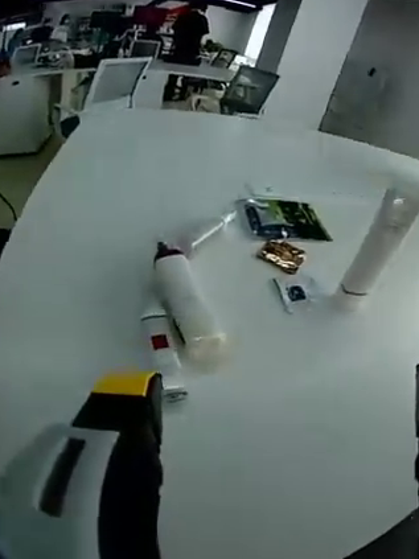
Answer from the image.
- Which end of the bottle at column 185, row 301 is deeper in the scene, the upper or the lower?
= Upper.
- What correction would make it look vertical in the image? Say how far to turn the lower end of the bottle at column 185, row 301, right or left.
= Turn it left by 25 deg.
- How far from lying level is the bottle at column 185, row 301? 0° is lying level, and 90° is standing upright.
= 2 deg.
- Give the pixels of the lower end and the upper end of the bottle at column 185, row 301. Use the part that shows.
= column 215, row 359 and column 159, row 242
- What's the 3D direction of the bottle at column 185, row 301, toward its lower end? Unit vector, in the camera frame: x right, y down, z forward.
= (0.40, 0.72, -0.56)
